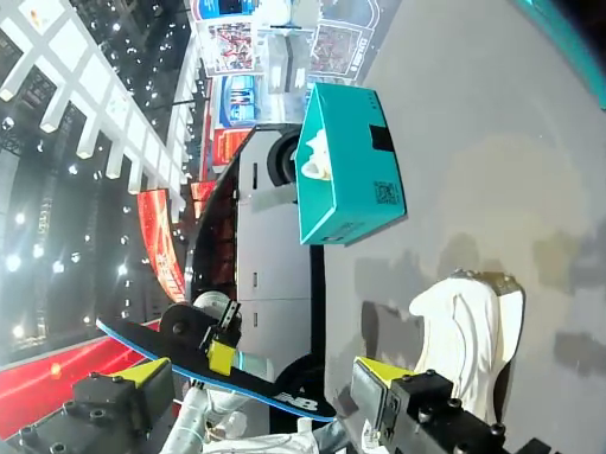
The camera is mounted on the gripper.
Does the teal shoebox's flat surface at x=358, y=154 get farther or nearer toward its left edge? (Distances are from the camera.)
nearer
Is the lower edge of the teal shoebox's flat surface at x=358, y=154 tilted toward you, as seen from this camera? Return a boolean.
true
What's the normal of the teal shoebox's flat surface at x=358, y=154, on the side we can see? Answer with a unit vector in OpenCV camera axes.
(0.19, -0.24, -0.95)
